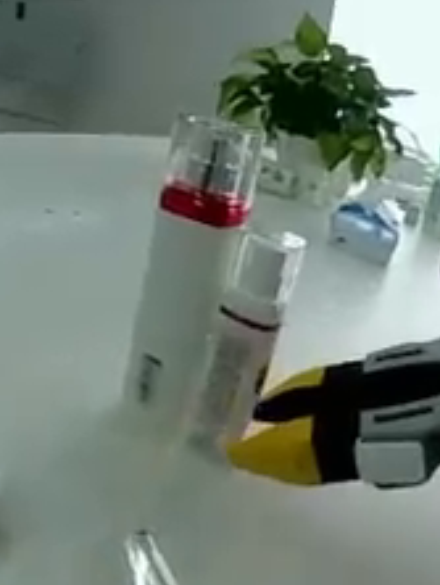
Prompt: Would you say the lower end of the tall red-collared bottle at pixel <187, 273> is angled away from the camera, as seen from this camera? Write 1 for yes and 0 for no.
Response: 1

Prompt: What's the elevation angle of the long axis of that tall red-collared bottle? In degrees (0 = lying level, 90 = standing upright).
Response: 85°

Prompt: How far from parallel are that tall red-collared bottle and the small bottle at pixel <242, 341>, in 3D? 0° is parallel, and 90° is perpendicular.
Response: 4°

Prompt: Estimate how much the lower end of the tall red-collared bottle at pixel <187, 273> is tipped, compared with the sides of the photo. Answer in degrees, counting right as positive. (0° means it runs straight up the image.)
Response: -15

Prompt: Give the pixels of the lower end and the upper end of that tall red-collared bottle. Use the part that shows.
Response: <145, 423> and <225, 123>

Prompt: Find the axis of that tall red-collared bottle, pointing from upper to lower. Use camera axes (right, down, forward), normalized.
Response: [-0.28, 0.92, 0.27]

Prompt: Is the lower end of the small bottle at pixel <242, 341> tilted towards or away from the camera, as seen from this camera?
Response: away from the camera

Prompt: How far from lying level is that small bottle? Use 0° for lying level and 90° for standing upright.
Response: 87°

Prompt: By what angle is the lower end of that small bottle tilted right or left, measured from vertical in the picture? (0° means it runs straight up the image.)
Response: 15° left

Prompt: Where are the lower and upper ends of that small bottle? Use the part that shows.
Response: <208, 455> and <271, 227>

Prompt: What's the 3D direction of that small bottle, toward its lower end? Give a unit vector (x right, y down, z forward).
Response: [-0.23, 0.92, 0.31]

